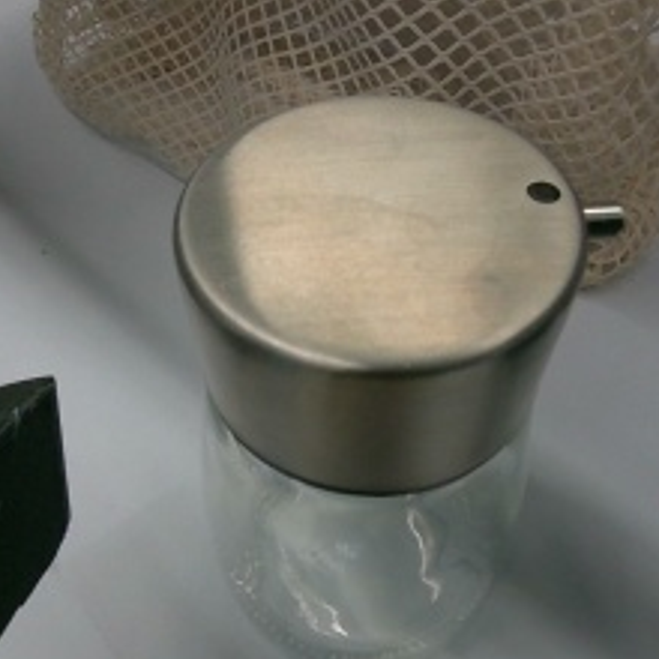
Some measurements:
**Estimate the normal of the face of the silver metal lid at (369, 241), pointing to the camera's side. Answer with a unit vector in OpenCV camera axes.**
(-0.01, -0.62, -0.78)

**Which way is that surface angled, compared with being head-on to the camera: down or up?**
up

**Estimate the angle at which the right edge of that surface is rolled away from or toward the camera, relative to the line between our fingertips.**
toward by 2 degrees

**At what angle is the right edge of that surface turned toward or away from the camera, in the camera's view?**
away by 3 degrees

